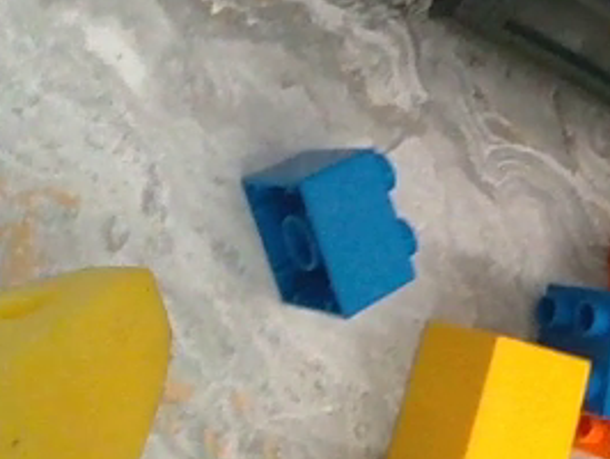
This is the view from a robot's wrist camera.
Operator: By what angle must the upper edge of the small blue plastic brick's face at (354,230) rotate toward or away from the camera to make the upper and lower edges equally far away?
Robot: turn it 4° away from the camera
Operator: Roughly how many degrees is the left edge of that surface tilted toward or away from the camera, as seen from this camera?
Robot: 28° toward
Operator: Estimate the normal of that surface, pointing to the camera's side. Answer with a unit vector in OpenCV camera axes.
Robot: (0.42, 0.05, -0.90)
